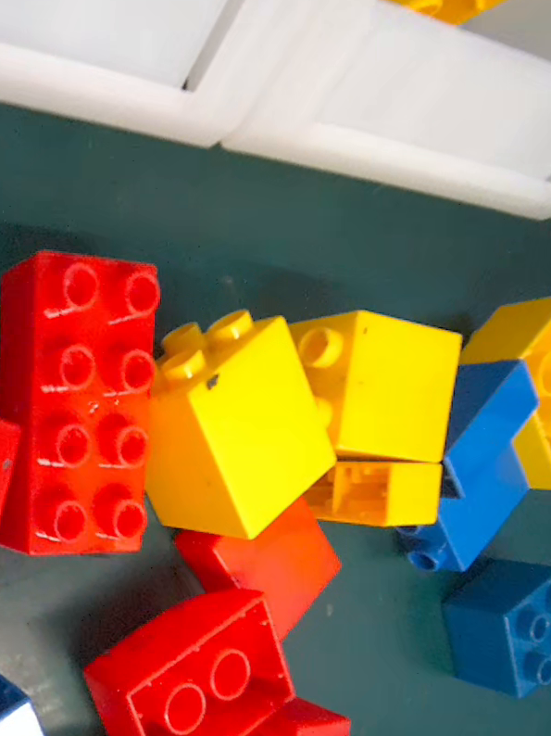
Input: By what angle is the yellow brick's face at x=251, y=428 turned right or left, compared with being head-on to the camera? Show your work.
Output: Normal (right, down, forward): (0.74, -0.03, -0.67)
Result: Right by 46°.
